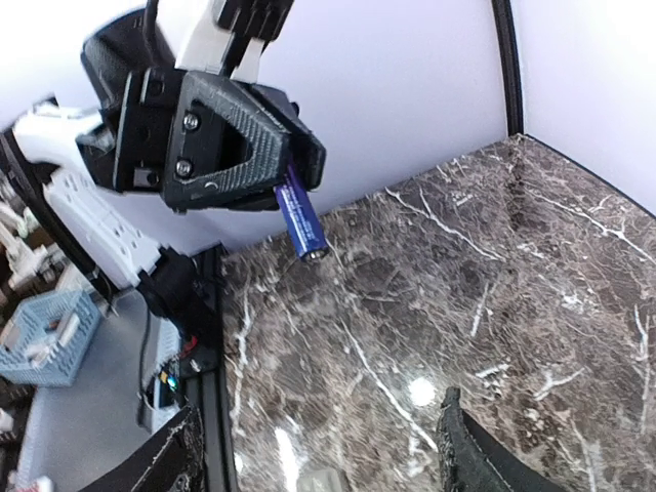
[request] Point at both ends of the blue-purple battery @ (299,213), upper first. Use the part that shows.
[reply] (282,166) and (315,260)
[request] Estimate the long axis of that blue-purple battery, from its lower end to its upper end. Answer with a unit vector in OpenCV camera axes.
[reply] (-0.33, -0.89, 0.32)
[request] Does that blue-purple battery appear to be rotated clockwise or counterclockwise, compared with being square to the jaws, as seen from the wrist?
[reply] counterclockwise
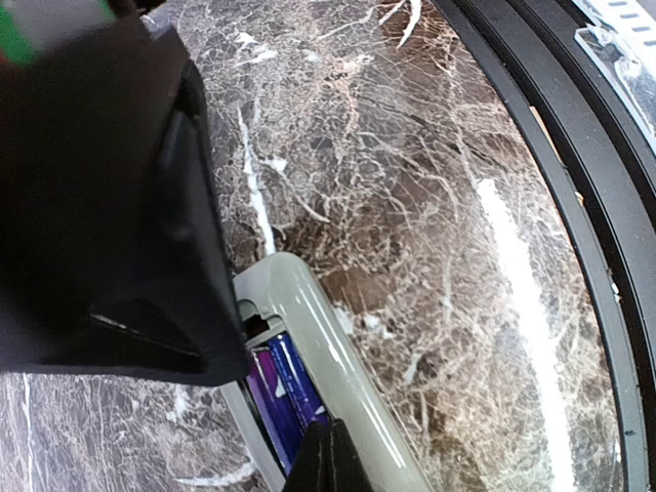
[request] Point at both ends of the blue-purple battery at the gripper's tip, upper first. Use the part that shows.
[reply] (275,336) and (318,426)
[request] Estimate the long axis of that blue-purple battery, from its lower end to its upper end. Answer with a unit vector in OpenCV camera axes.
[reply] (-0.44, -0.82, 0.37)
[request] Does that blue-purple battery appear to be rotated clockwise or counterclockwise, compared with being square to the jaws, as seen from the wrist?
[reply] counterclockwise
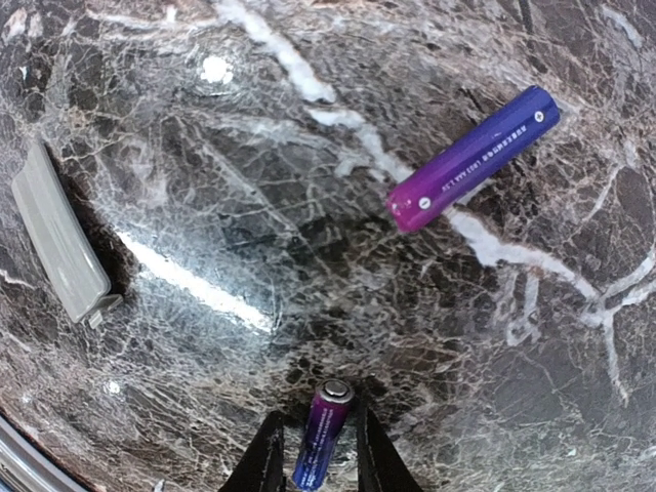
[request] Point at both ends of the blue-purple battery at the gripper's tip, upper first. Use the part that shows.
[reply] (339,380) and (303,490)
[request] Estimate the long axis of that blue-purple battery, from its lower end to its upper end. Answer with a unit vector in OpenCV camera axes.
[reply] (0.22, -0.95, -0.21)
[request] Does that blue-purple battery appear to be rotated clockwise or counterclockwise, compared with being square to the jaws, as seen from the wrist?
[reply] clockwise
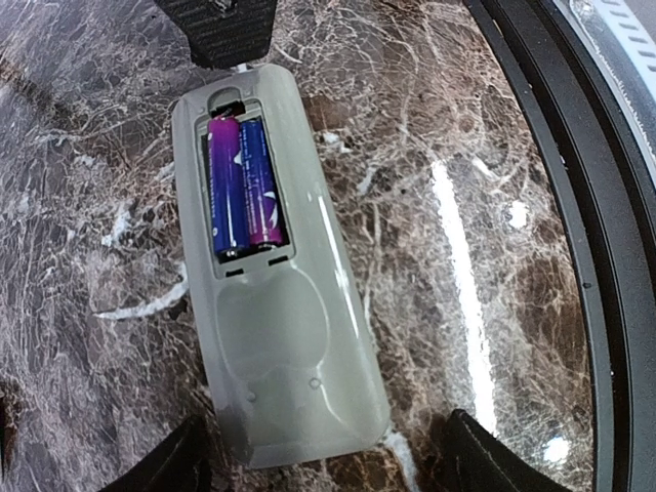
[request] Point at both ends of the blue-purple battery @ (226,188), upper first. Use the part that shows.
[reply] (223,117) and (232,258)
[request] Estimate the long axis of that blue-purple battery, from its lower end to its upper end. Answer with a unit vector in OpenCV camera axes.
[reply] (-0.17, -0.95, 0.28)
